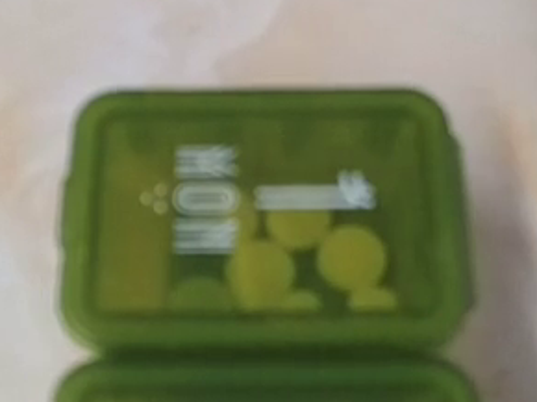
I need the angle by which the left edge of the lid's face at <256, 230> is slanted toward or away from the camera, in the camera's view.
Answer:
0 degrees.
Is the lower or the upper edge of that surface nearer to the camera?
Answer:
The lower edge.
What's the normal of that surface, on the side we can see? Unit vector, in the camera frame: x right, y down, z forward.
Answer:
(0.01, -0.40, -0.92)
